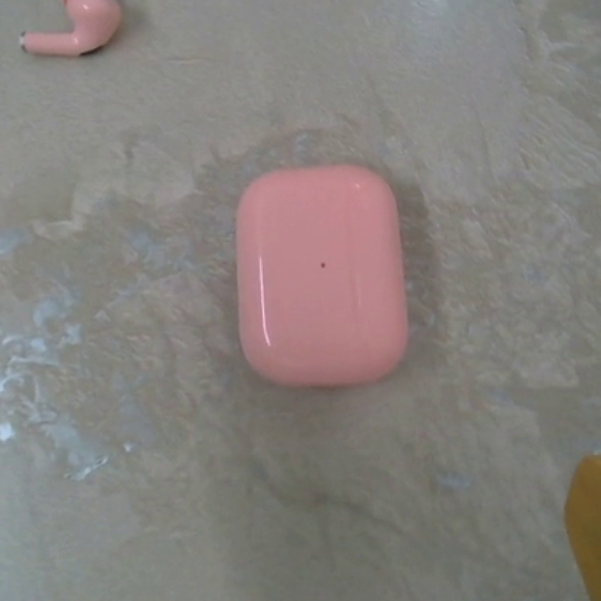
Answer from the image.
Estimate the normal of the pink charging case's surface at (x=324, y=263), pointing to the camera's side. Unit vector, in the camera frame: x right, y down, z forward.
[0.02, -0.18, -0.98]
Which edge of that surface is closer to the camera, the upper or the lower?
Lower.
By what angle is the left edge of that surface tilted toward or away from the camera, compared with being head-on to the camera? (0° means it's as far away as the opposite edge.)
Toward by 3 deg.
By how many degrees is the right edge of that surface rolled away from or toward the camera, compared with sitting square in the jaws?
Toward by 1 deg.
